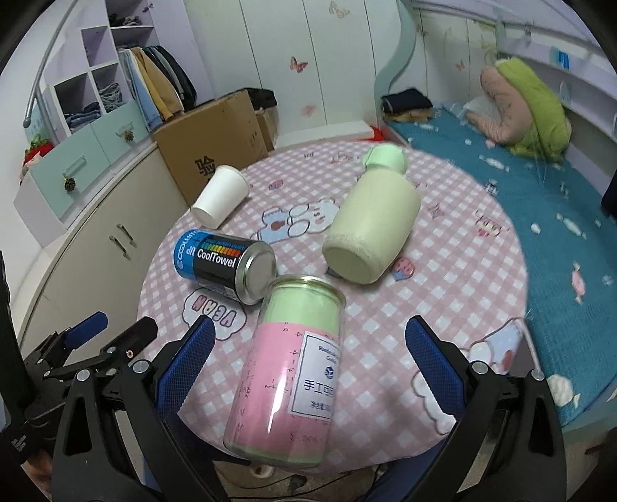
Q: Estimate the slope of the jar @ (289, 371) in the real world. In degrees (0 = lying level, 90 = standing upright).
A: 0°
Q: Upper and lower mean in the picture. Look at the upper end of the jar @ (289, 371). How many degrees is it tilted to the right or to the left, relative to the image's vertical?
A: 12° right
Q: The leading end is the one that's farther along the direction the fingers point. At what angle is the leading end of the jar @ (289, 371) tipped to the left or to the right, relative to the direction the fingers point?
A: 11° right
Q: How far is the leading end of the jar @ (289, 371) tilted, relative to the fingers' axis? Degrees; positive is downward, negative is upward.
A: -33
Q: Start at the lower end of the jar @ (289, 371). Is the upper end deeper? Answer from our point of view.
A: Yes
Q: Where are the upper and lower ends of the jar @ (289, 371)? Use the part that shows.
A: (309, 275) and (269, 464)
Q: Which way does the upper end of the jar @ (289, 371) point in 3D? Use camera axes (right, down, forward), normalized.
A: [0.16, -0.73, 0.66]
